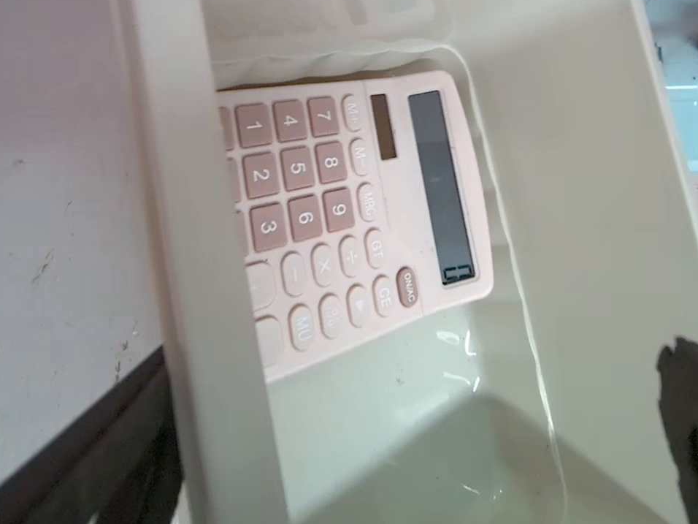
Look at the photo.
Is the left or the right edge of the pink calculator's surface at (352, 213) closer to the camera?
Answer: left
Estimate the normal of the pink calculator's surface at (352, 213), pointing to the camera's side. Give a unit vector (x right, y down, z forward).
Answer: (0.46, 0.07, -0.89)
